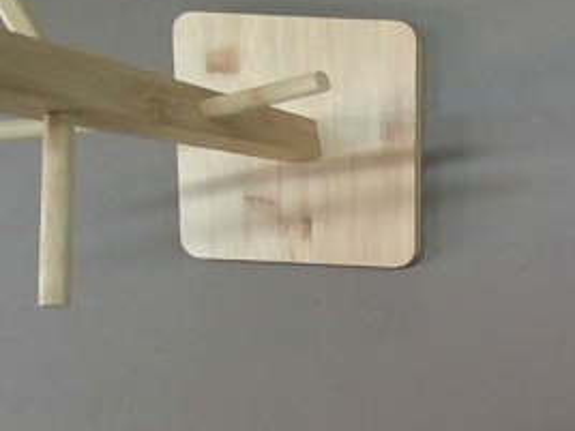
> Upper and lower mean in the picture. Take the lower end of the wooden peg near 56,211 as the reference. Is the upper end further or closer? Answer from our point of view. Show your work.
Ends: upper 59,113; lower 54,306
Axis, lower to upper (right, down, forward): [0.01, -0.93, 0.37]
Result: Further
